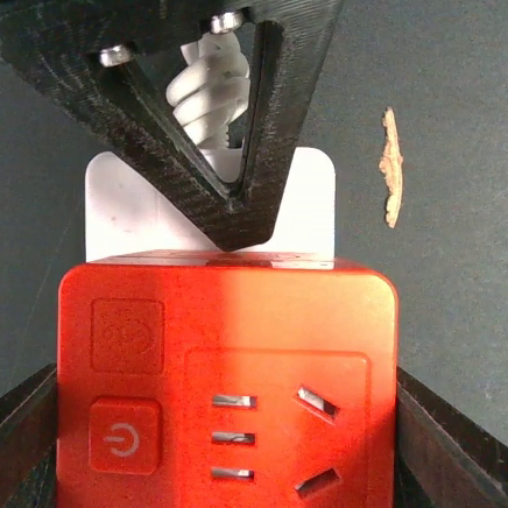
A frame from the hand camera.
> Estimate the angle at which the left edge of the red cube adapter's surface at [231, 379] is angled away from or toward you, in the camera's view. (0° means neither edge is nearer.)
Away from me by 4 degrees
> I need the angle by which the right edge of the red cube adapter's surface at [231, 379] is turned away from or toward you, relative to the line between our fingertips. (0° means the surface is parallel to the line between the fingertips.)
Toward me by 4 degrees
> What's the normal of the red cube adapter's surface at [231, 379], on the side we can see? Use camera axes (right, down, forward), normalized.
[-0.01, 0.05, -1.00]
